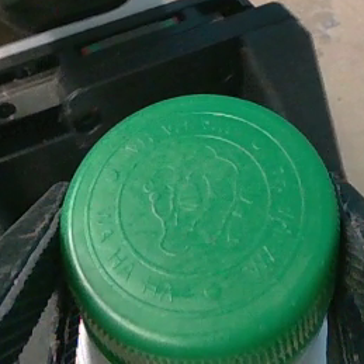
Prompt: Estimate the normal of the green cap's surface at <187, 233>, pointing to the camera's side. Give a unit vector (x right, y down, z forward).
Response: (-0.08, -0.41, -0.91)

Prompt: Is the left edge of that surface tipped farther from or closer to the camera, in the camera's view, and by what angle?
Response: 4 deg farther from the camera

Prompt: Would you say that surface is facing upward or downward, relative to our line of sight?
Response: upward

